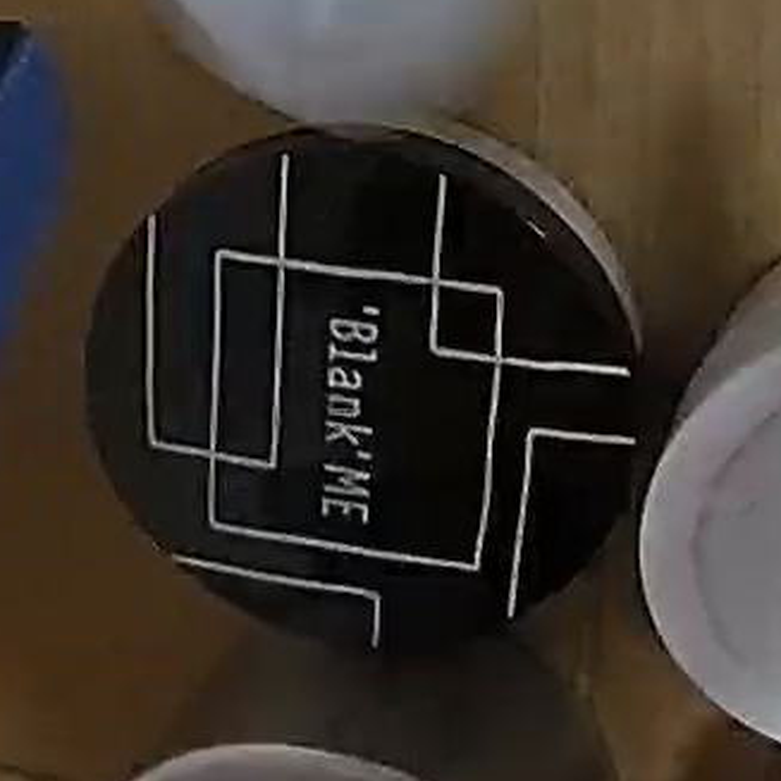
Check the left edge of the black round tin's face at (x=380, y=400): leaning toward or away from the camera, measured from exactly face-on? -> Away
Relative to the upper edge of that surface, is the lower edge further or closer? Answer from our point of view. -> Further
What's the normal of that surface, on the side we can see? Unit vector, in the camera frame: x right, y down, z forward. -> [-0.21, 0.38, -0.90]
